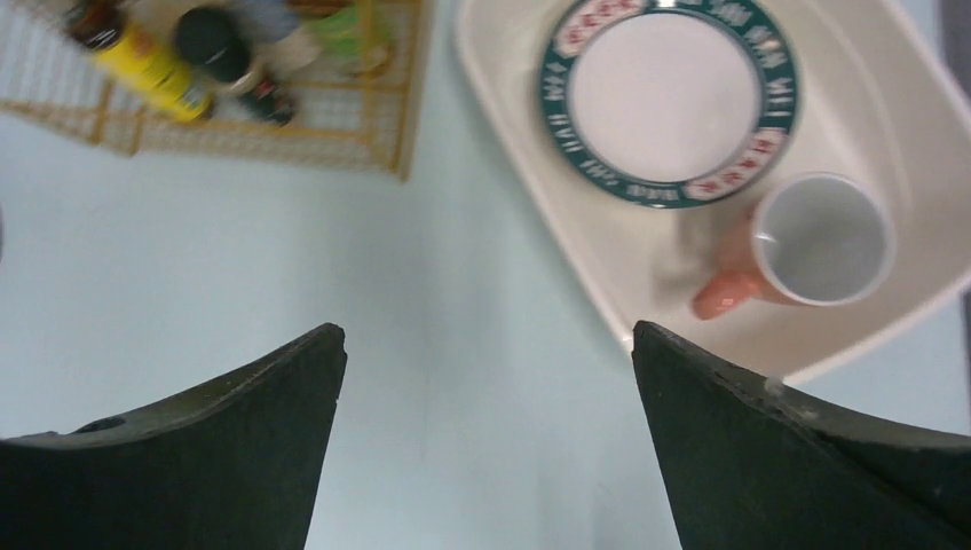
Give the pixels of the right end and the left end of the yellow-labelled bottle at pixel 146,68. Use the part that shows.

209,116 and 69,10

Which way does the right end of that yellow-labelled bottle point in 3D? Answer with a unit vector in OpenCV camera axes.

[0.12, 0.19, 0.97]

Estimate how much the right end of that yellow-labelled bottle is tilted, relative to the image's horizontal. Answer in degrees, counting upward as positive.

-37

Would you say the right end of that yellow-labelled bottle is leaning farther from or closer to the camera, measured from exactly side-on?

Farther.

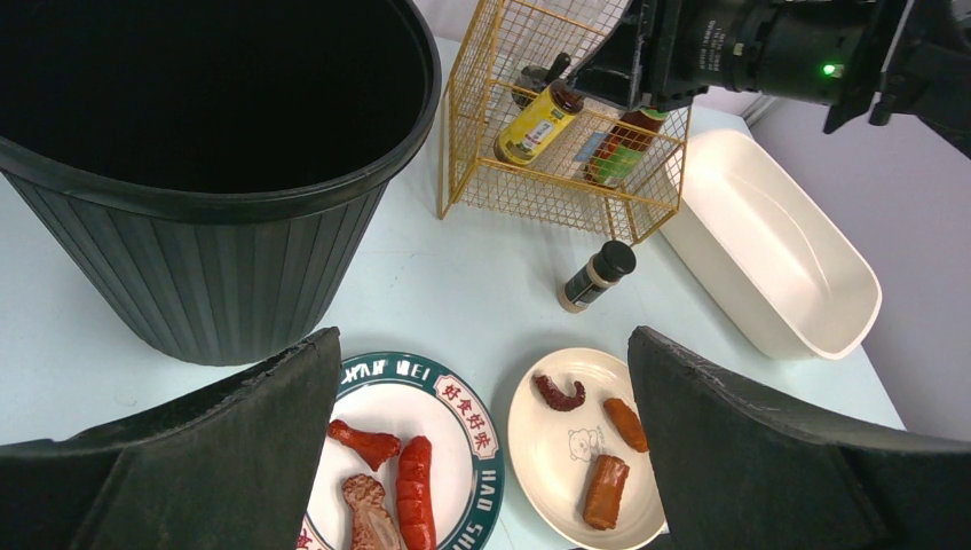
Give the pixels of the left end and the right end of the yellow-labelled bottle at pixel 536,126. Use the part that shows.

500,161 and 574,89

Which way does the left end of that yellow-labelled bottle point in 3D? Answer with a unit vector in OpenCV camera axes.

[-0.52, 0.35, 0.78]

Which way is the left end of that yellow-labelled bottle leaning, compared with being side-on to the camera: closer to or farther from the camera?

Farther.

